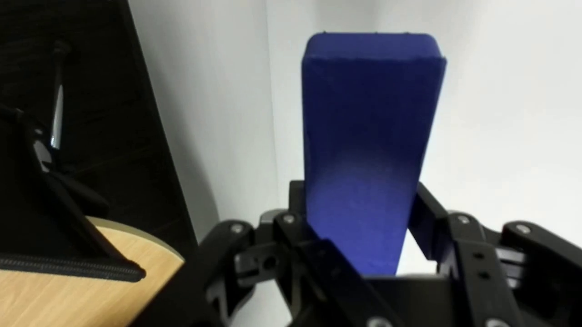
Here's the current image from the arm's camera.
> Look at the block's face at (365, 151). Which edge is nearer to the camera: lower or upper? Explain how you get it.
Normal (right, down, forward): [-0.11, 0.50, -0.86]
Result: Upper.
